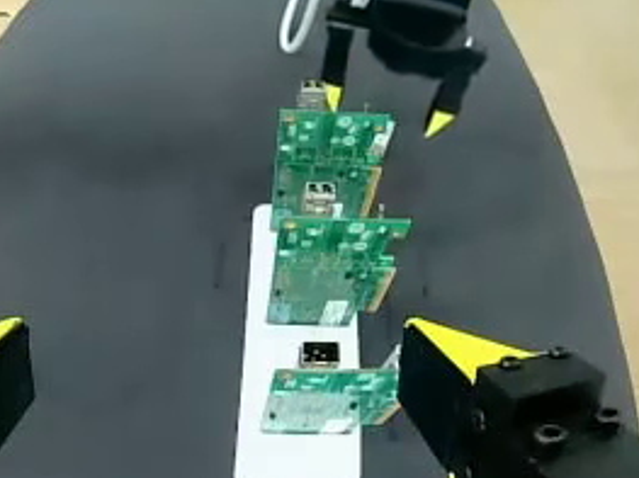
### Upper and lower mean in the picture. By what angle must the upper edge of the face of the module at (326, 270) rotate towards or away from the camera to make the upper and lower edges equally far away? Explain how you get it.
Normal (right, down, forward): (-0.02, 0.82, -0.57)
Result: turn it 59 degrees away from the camera

